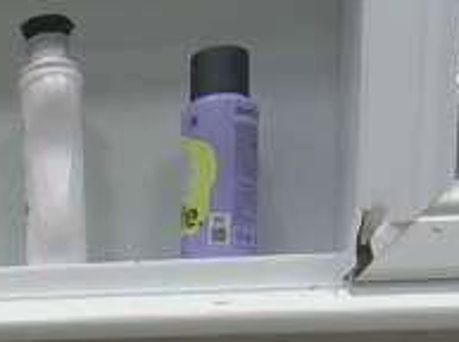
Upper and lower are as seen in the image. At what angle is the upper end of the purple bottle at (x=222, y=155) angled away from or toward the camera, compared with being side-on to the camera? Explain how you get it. Ends: upper (x=222, y=47); lower (x=223, y=256)
Axis, lower to upper (right, down, forward): (-0.04, -0.95, 0.31)
Result: away from the camera by 19 deg
